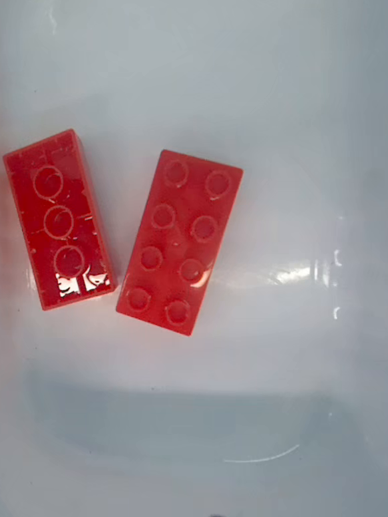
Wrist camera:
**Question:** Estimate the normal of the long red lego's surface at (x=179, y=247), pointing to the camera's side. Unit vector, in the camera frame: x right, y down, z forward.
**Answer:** [0.07, 0.05, -1.00]

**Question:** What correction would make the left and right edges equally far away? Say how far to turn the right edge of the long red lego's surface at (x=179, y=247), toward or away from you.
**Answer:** turn it toward me by 3°

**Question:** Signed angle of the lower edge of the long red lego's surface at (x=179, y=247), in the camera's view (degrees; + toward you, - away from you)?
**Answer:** -2

